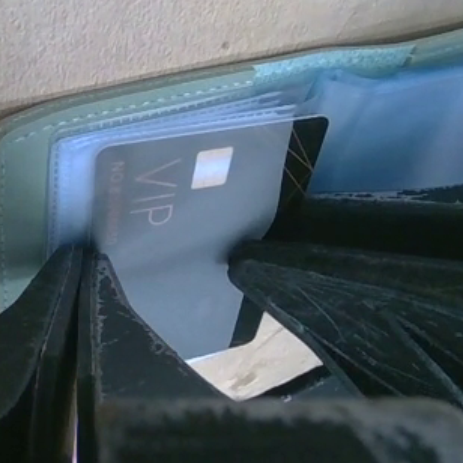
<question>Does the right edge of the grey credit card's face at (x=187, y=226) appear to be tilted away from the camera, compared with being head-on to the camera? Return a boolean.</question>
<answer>true</answer>
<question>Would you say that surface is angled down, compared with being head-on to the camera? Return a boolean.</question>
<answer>true</answer>
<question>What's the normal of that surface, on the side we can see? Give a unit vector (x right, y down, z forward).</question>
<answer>x=0.42, y=0.70, z=-0.58</answer>
